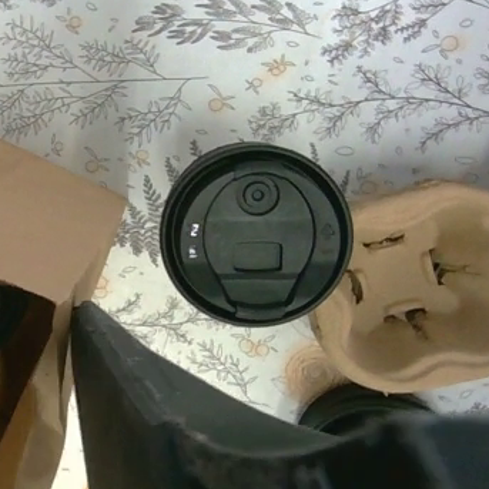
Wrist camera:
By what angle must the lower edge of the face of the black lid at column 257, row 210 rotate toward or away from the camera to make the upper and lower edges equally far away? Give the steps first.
Normal (right, down, forward): [0.16, 0.10, -0.98]
Result: turn it toward the camera by 3 deg
